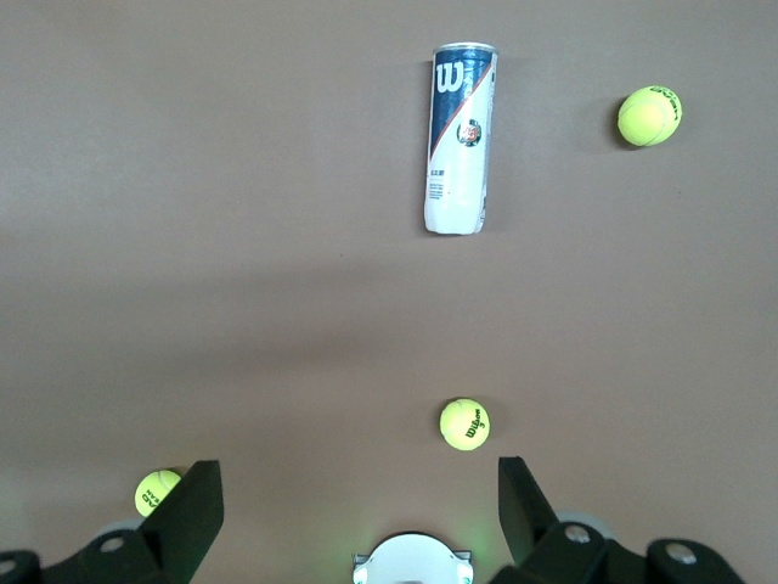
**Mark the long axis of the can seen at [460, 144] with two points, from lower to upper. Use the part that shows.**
[452, 234] and [470, 42]

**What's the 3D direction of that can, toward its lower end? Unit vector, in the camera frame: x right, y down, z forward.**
x=-0.07, y=0.97, z=0.22

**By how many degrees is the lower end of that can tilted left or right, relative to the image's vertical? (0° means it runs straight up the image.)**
left by 5 degrees

